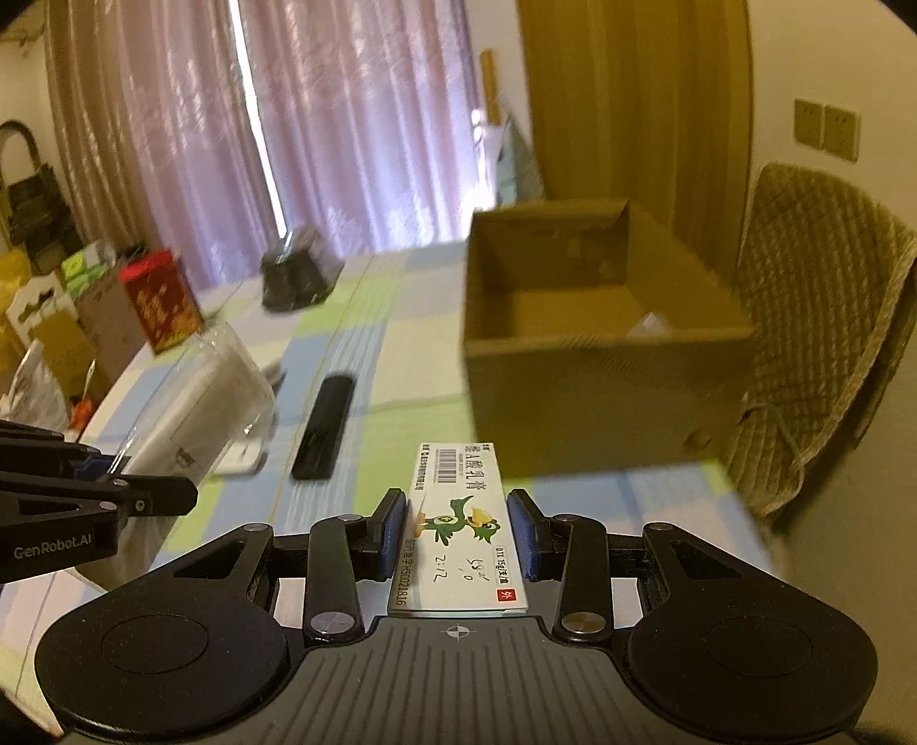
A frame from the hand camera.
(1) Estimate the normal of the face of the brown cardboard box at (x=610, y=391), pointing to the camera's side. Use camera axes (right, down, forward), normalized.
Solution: [-0.06, 0.60, -0.80]
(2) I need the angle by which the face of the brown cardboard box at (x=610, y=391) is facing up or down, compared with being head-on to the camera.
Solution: down by 40°
